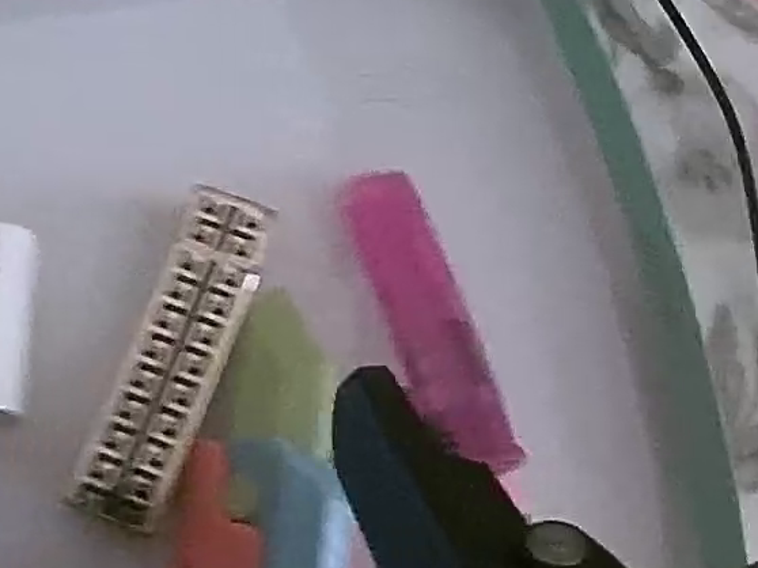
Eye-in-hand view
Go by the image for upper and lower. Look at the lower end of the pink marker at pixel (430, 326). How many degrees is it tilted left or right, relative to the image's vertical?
Right by 23 deg
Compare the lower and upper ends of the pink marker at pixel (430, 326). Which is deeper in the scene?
Upper
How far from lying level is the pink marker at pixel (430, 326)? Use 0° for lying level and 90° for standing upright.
17 deg
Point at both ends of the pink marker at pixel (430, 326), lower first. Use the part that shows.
(493, 482) and (360, 172)
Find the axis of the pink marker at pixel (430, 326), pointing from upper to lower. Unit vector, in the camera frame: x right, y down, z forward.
(0.35, 0.81, -0.47)
